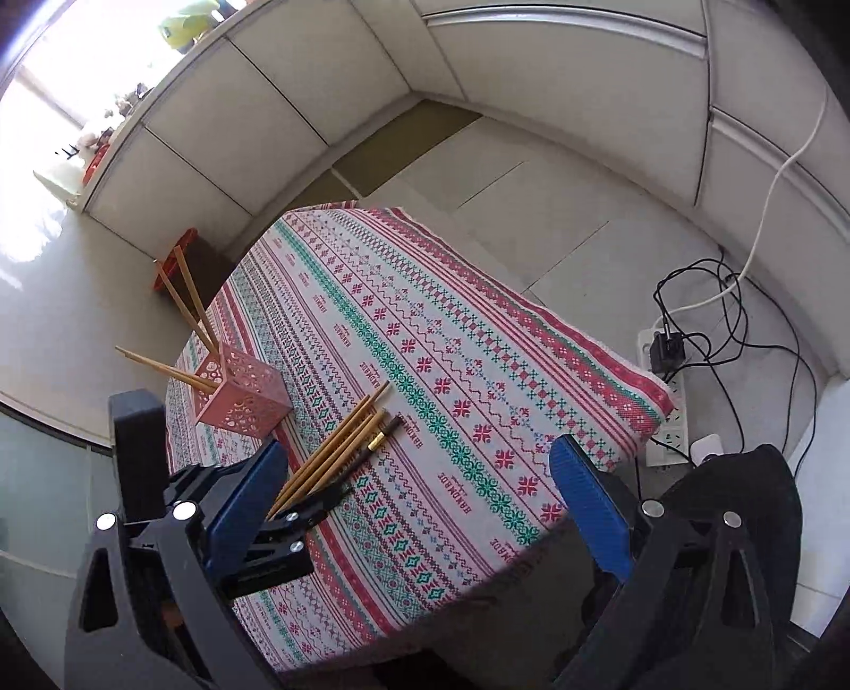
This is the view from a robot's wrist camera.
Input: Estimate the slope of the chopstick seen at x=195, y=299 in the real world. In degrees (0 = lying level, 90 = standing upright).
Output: 53 deg
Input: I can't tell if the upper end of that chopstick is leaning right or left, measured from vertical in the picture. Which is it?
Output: left
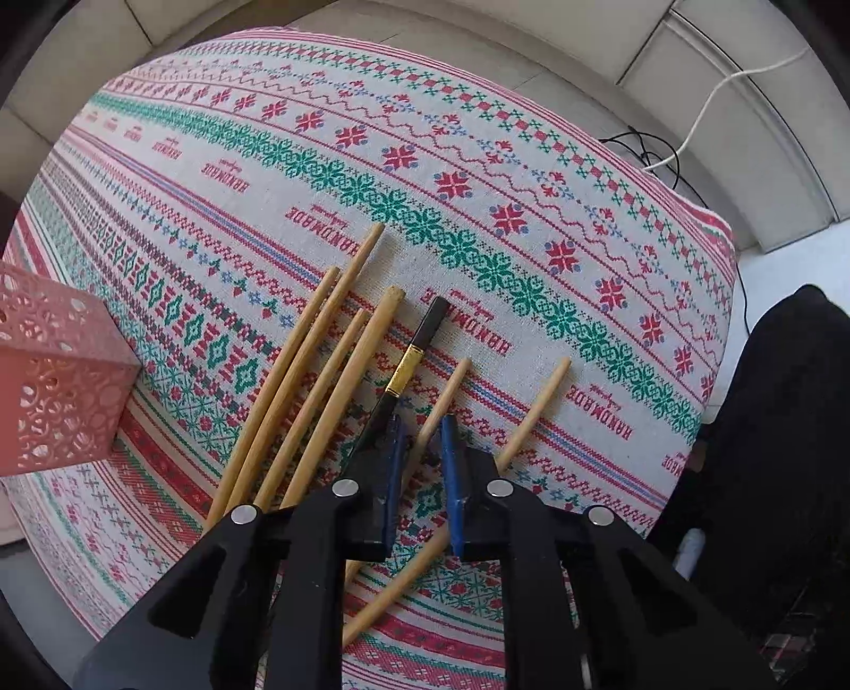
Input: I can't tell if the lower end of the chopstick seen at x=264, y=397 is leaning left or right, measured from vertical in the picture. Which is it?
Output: left
